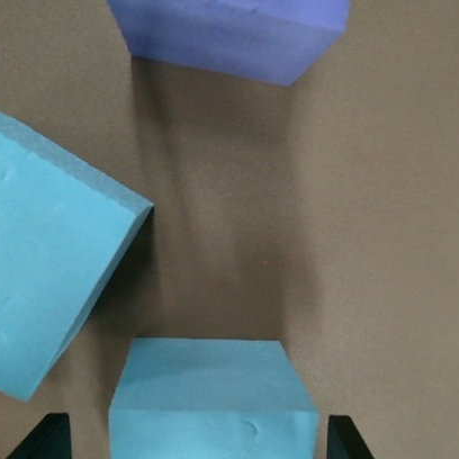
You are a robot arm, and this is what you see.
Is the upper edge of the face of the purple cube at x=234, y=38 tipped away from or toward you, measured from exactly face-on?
toward
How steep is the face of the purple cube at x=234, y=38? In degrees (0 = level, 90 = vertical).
89°
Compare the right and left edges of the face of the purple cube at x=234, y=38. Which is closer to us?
right
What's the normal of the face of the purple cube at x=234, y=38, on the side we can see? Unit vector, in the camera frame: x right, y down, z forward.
(-0.16, 0.98, 0.07)
